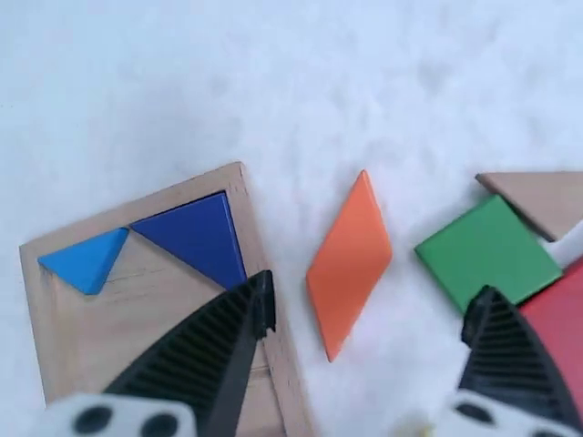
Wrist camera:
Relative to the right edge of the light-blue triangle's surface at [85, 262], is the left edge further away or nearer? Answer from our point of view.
further away

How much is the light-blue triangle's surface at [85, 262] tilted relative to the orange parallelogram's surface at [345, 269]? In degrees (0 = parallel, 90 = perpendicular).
3°

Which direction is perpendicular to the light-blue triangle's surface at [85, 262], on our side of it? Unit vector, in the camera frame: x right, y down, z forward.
x=-0.27, y=-0.09, z=-0.96

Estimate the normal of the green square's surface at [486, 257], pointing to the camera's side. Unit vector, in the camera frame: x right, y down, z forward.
x=-0.32, y=-0.06, z=-0.95

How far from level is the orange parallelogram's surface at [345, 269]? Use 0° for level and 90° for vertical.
1°

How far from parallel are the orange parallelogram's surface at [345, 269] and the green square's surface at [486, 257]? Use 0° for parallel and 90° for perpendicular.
4°

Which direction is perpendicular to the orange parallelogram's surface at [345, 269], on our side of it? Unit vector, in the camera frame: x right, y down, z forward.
x=-0.26, y=-0.05, z=-0.97

